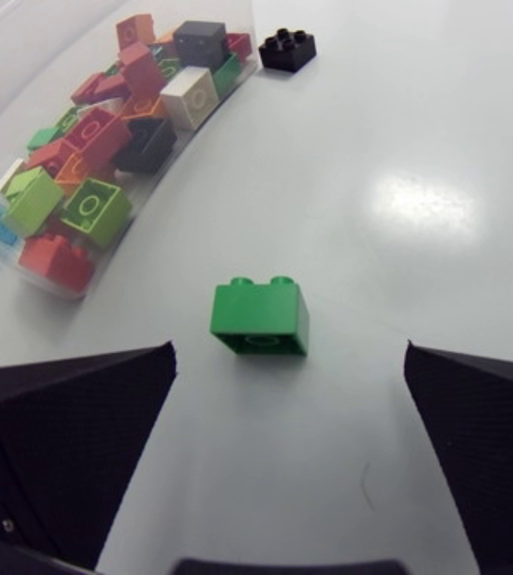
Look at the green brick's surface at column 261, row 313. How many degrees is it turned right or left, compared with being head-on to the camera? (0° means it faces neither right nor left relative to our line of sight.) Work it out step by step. Normal (right, down, forward): (-0.26, -0.42, -0.87)
Result: 15 degrees left.
